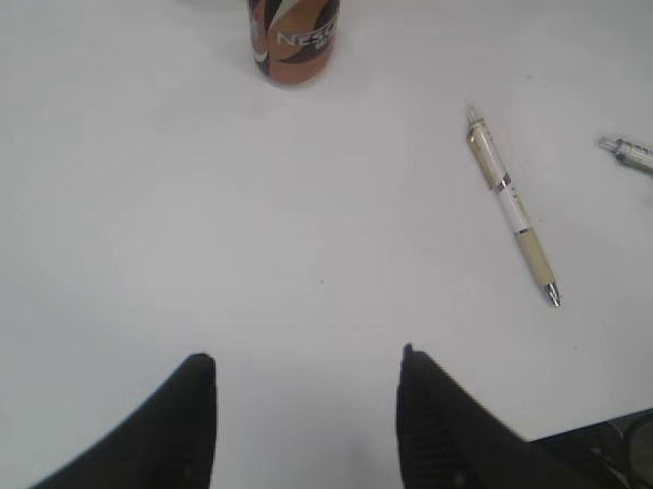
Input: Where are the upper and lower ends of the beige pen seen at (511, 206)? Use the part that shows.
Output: (466, 109) and (559, 306)
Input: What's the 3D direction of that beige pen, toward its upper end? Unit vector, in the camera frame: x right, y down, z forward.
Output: [-0.37, -0.92, 0.14]
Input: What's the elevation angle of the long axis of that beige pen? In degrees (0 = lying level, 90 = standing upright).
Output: 0°.
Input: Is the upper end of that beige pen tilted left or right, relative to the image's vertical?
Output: Left.
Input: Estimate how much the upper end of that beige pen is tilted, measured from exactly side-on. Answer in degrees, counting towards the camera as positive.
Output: -5
